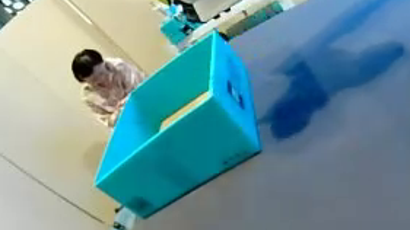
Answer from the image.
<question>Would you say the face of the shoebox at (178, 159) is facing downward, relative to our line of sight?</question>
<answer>Yes.</answer>
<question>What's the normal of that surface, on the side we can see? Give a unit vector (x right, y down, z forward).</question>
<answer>(0.01, 0.56, -0.83)</answer>
